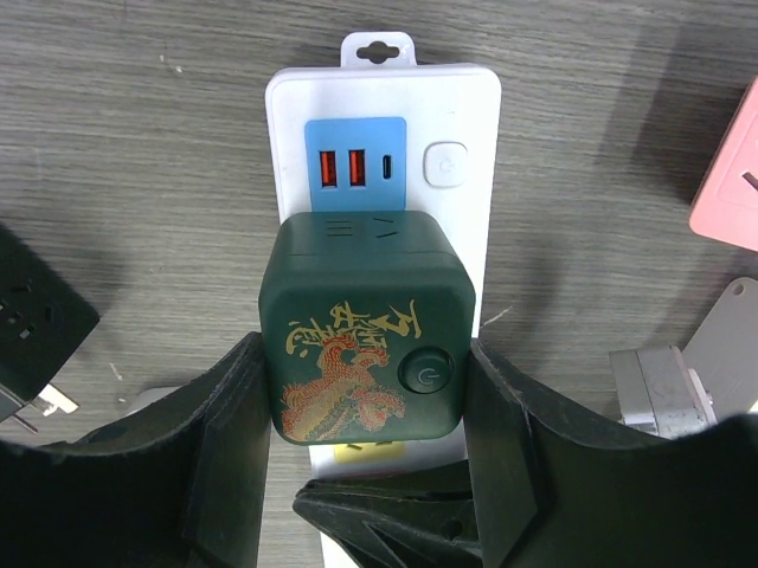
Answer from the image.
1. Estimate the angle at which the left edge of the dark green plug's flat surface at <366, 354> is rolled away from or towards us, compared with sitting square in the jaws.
4 degrees towards us
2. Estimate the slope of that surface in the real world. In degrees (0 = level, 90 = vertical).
2 degrees
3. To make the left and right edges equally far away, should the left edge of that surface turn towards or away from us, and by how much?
turn it 4 degrees away from us
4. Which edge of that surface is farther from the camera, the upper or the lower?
the lower edge
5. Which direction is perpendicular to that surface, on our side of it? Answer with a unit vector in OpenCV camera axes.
x=0.09, y=0.41, z=-0.91
